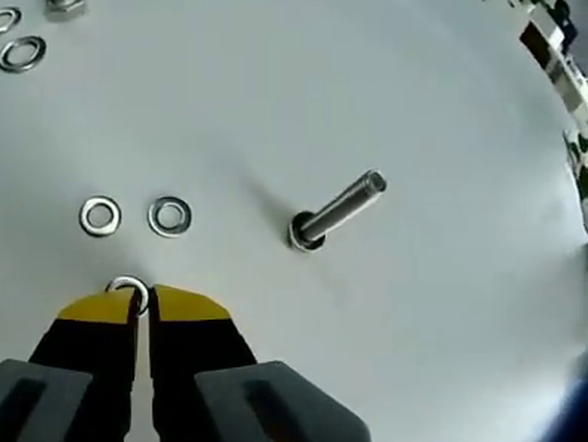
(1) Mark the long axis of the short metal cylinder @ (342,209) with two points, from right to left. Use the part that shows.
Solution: (383,176) and (299,238)
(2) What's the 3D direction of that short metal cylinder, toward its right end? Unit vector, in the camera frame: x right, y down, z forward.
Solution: [0.42, -0.32, -0.85]
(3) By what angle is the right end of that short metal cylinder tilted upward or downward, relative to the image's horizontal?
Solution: upward by 36 degrees
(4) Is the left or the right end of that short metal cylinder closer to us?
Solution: the right end
